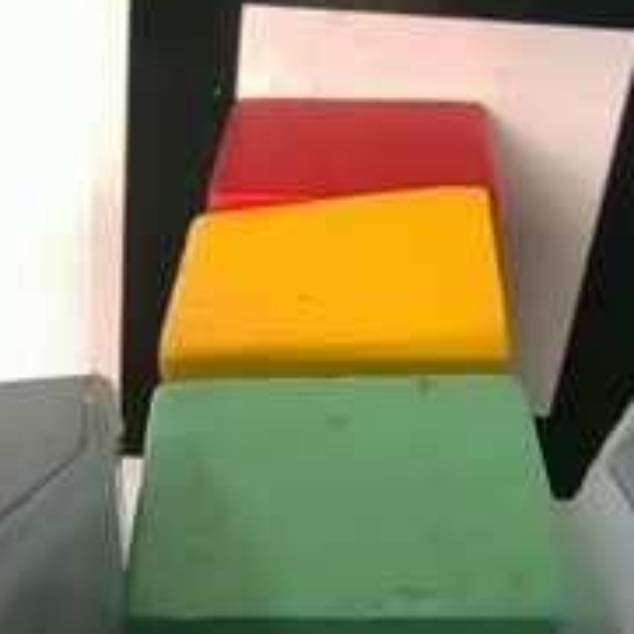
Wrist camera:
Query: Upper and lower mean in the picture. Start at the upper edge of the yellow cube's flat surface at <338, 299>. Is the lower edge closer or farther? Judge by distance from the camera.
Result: Closer
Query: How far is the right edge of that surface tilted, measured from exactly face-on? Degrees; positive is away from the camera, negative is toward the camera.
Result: -5
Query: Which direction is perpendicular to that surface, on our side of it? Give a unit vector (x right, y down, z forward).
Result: [-0.05, -0.86, -0.51]
